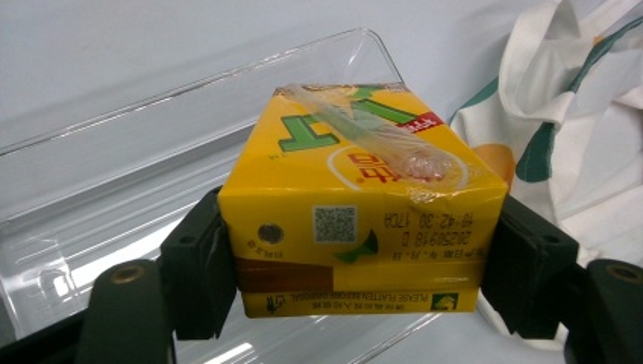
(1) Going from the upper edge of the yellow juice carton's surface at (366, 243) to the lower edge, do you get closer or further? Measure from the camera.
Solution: Further.
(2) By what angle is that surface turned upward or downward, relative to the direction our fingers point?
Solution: Down by 7°.
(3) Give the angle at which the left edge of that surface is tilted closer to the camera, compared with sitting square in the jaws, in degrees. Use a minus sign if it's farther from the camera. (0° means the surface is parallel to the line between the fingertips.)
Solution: -1
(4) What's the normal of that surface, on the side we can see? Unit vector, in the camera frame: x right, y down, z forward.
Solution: x=-0.02, y=0.42, z=-0.91
